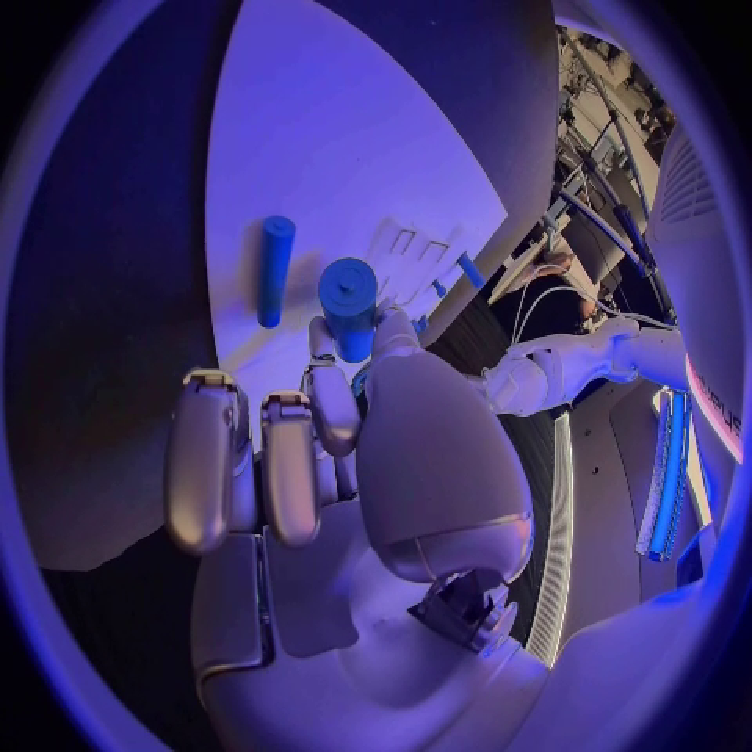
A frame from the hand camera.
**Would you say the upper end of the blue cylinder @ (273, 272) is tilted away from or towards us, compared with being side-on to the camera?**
towards

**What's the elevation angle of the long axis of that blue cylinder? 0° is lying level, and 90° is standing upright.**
1 degree

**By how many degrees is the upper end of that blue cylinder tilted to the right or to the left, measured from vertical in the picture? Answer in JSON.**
{"direction": "right", "degrees": 8}

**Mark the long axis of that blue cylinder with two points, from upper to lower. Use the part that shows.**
(282, 216) and (267, 328)

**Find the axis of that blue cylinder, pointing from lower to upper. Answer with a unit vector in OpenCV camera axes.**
(0.46, -0.51, -0.73)

